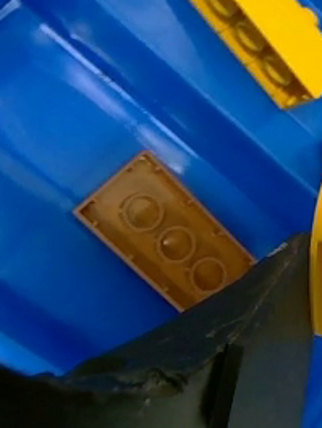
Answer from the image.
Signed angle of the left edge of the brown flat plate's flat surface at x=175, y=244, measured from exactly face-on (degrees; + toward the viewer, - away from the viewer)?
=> 9
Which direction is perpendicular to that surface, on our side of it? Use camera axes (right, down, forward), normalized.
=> x=0.13, y=-0.02, z=-0.99
